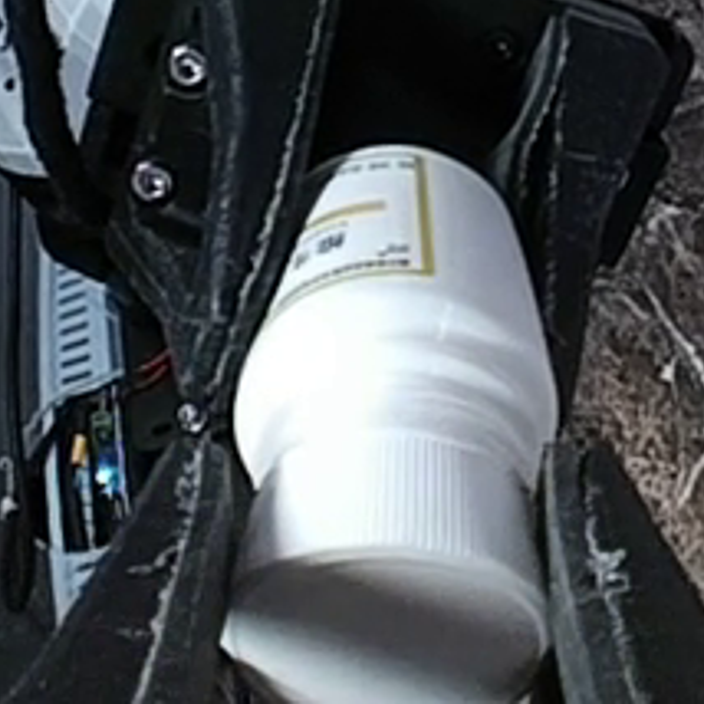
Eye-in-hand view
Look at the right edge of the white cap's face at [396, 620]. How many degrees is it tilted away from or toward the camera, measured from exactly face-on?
toward the camera by 2°
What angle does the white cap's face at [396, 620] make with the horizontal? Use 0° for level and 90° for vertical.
58°
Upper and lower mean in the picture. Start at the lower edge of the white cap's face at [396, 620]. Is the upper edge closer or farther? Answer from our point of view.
closer
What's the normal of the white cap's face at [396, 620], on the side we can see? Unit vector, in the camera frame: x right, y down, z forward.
[-0.06, 0.48, -0.88]
